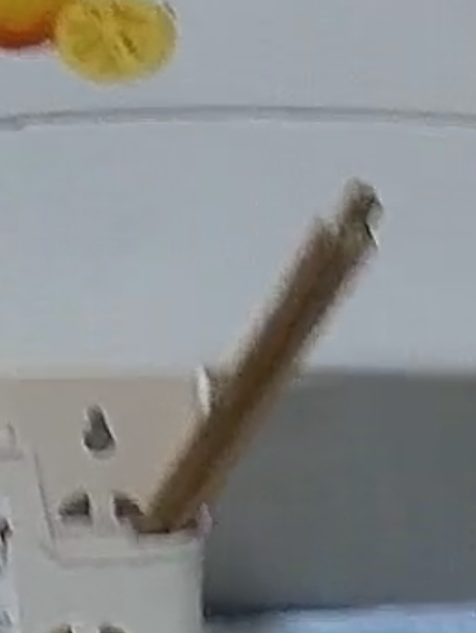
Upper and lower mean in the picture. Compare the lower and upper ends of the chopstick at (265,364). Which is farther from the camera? the lower end
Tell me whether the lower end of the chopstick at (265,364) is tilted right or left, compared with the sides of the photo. left
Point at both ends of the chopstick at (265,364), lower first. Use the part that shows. (152,537) and (374,192)
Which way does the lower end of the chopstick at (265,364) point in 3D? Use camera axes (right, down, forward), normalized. (-0.42, 0.70, 0.58)
